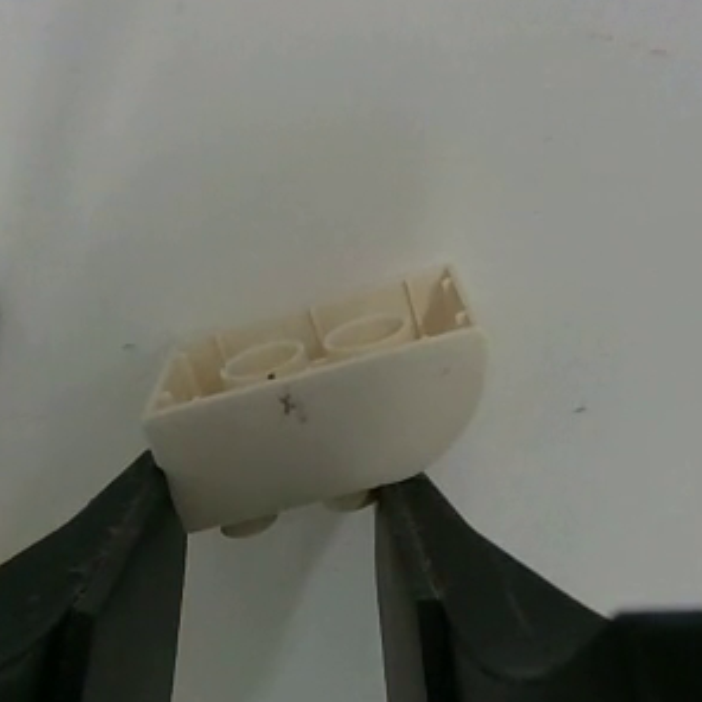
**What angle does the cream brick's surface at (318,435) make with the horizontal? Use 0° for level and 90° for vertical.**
10°

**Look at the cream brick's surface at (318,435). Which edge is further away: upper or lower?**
lower

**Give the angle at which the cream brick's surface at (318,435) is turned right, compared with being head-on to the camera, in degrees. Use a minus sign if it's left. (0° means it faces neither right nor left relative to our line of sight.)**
4

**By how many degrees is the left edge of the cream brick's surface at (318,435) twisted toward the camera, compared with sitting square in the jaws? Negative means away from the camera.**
3

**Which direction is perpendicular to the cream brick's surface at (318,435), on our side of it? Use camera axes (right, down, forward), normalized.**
x=0.08, y=0.47, z=-0.88

